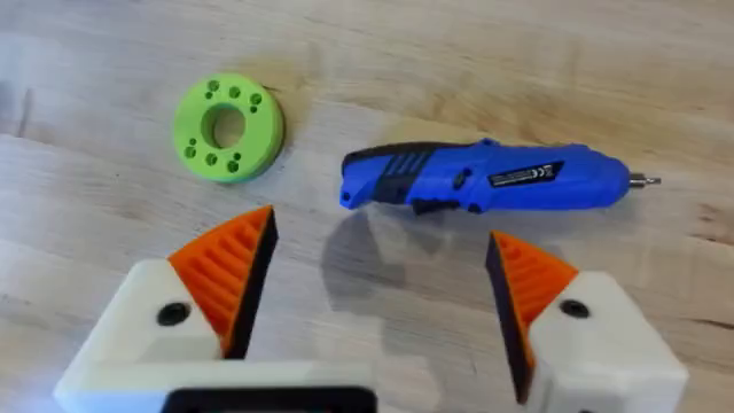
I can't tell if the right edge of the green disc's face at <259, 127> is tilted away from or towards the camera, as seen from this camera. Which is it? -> towards
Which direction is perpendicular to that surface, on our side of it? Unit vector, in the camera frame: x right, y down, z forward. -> x=-0.12, y=-0.05, z=-0.99
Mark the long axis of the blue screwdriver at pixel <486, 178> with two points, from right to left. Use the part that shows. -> <661, 180> and <341, 175>
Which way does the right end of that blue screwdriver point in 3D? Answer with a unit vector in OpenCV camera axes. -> x=0.98, y=0.03, z=-0.18
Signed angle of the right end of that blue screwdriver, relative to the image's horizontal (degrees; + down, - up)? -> 1
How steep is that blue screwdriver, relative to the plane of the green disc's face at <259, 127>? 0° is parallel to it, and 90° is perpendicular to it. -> 4 degrees
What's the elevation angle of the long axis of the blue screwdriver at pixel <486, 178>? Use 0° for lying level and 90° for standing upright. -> 3 degrees
